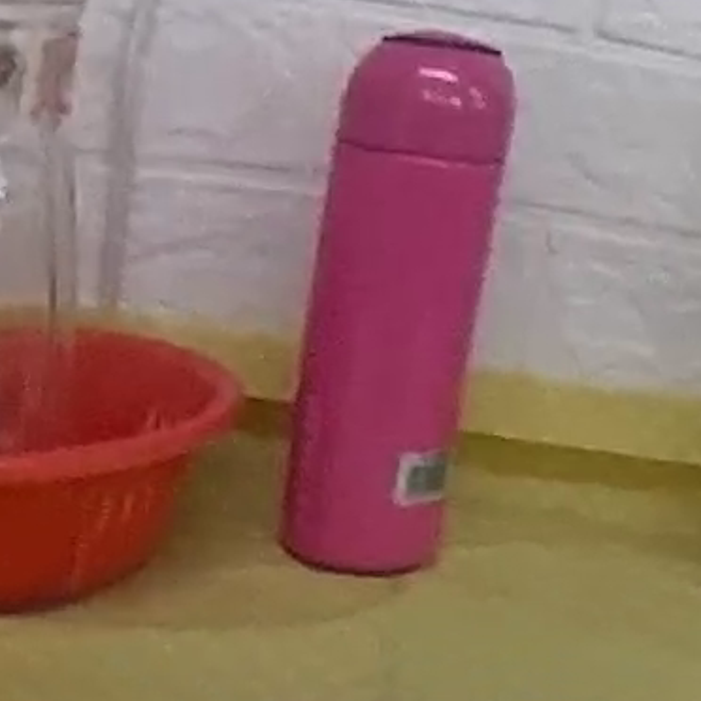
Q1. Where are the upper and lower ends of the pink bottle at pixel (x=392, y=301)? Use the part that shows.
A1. (x=444, y=33) and (x=352, y=572)

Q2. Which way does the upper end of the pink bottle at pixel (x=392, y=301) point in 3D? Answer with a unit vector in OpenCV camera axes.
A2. (0.12, -0.97, -0.19)

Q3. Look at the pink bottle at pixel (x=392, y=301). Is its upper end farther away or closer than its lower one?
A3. Closer.

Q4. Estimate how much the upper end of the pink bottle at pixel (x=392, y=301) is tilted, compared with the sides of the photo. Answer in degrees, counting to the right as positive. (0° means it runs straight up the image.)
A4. 10

